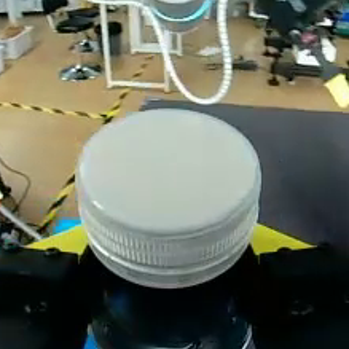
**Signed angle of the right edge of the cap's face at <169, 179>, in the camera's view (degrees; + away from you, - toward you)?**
1

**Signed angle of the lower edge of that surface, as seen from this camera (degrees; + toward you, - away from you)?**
37

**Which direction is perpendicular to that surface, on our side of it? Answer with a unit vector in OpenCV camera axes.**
x=0.02, y=-0.62, z=-0.79

